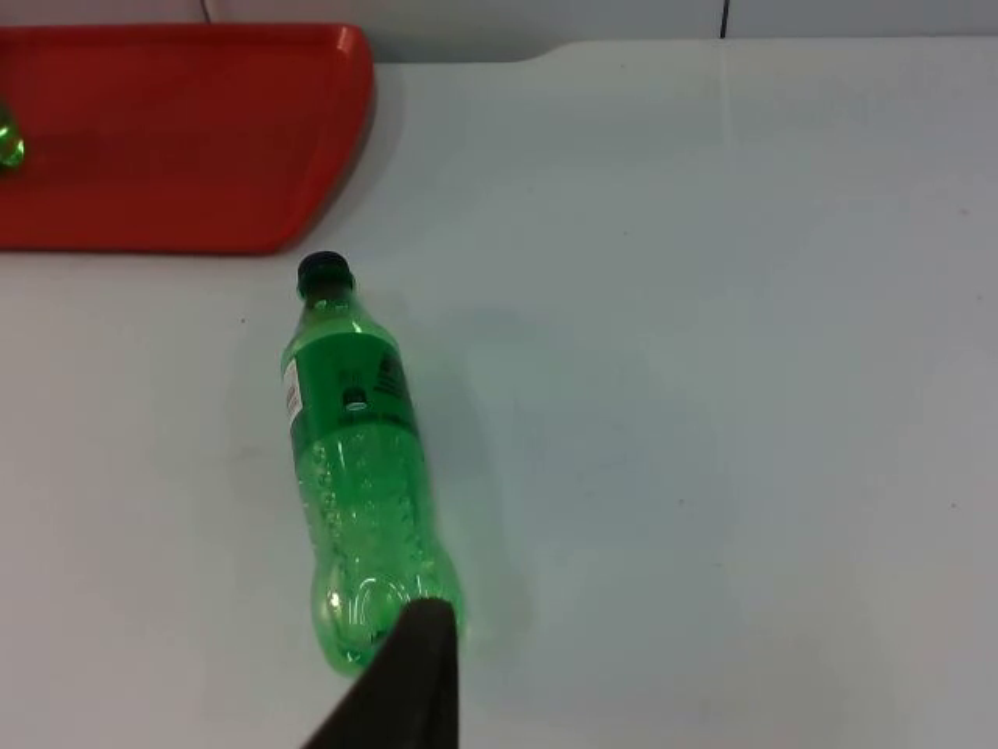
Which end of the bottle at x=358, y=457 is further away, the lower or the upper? the upper end
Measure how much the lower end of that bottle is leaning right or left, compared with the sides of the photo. 10 degrees right
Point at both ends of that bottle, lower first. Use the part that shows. x=393, y=665 and x=323, y=252
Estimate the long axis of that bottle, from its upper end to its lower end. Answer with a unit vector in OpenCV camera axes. [0.23, 0.67, -0.70]
